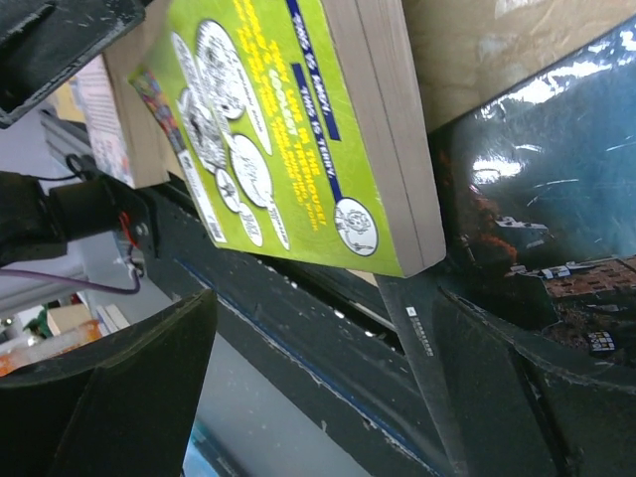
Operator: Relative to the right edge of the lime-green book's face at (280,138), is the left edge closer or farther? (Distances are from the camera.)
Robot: farther
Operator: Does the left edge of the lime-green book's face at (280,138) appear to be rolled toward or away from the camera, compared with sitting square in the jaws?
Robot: away
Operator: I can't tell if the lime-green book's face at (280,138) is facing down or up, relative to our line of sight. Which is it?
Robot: down
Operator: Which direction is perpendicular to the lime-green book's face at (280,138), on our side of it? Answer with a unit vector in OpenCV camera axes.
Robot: (-0.77, 0.42, -0.48)
